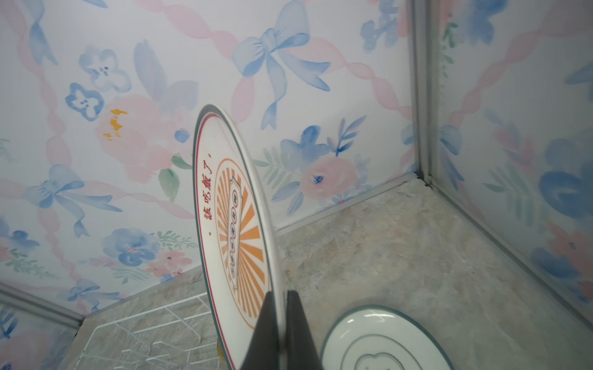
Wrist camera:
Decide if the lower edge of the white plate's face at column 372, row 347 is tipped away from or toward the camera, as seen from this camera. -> Toward the camera
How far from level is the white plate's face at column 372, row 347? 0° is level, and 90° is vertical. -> 3°
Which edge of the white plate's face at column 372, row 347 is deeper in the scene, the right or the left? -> The left edge
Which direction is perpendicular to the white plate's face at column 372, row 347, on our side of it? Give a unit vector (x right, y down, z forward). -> [-0.40, -0.66, -0.63]
